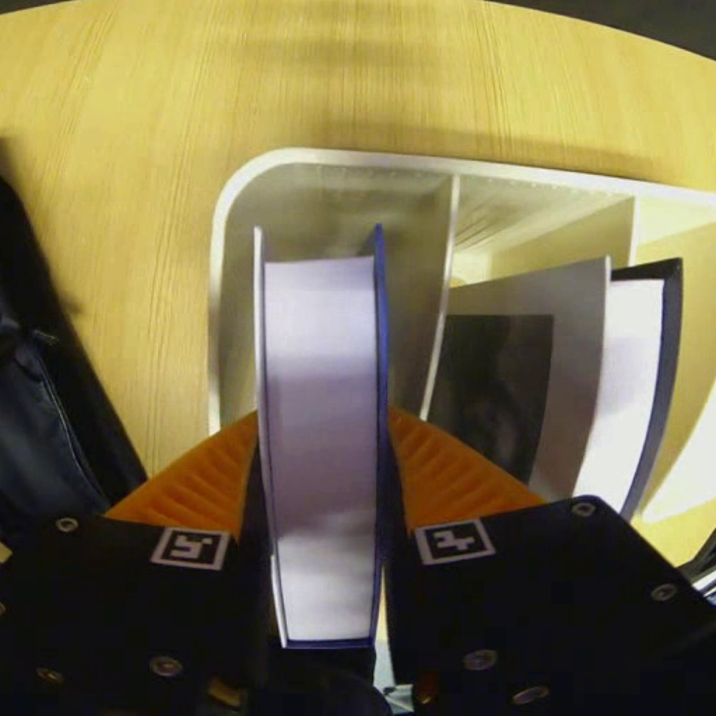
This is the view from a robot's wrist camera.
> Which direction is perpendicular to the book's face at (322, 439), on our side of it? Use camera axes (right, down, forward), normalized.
x=0.03, y=0.14, z=-0.99
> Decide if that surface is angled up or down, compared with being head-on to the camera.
down
